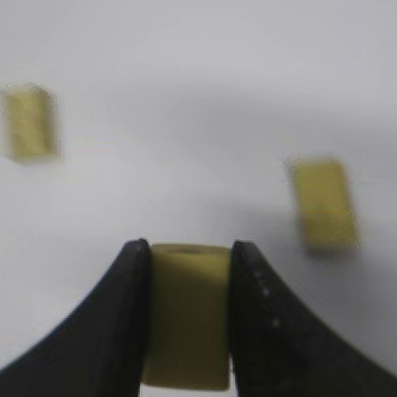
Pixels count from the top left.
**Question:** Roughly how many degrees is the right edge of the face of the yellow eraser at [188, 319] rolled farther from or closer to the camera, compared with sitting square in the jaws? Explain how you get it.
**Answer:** Normal (right, down, forward): (0.08, 0.00, -1.00)
Line between the fingertips: (1.00, 0.01, 0.04)
Result: 2 degrees farther

